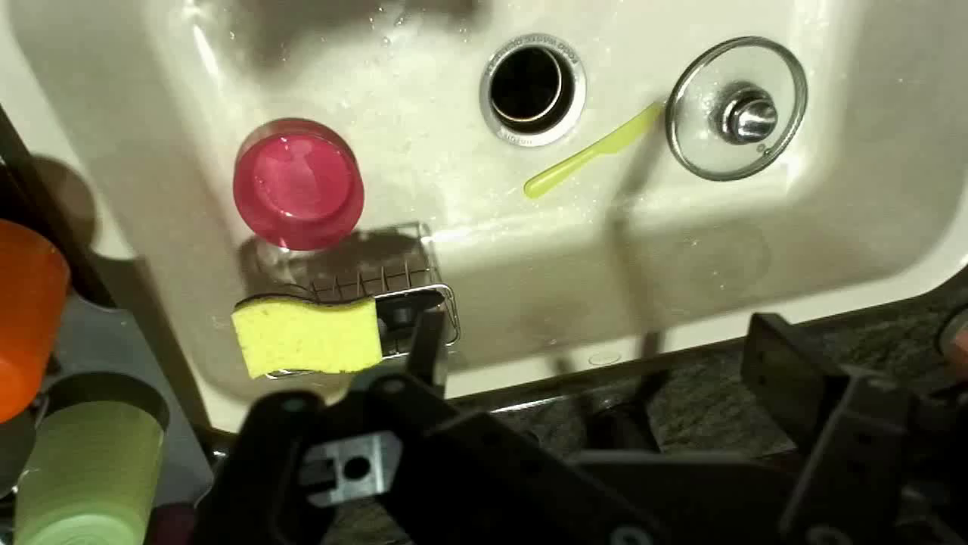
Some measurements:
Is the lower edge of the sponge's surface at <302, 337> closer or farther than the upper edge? Farther.
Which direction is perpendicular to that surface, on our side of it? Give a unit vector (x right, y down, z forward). [0.19, 0.49, -0.85]
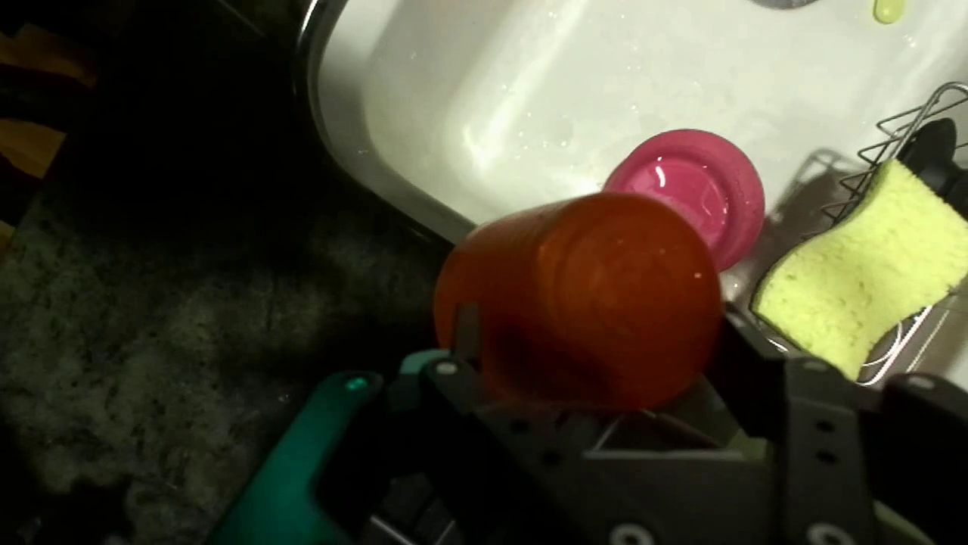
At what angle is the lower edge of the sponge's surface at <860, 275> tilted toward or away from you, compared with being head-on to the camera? Away by 1°.
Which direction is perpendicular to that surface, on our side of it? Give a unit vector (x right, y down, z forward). [-0.06, 0.00, -1.00]
